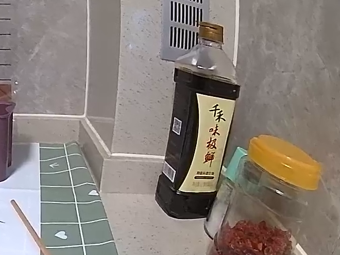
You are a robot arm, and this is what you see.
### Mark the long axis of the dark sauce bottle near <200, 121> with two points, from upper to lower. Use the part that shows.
<208, 22> and <178, 219>

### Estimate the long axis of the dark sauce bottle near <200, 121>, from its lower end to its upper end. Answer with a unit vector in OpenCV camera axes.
[0.18, -0.97, -0.18]

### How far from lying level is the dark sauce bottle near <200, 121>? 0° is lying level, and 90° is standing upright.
86°

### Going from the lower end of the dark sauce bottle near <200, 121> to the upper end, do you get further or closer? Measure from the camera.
closer

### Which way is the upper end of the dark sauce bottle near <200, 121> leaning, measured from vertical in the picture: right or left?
right

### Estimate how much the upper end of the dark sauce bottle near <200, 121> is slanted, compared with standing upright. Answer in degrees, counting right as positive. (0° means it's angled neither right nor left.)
-2

